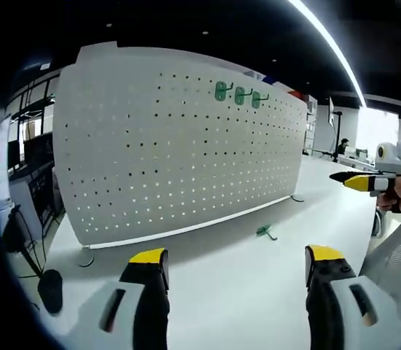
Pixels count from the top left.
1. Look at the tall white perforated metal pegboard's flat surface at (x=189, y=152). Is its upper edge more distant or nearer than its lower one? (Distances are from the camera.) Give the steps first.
Normal (right, down, forward): x=0.41, y=0.28, z=-0.87
Result: Nearer.
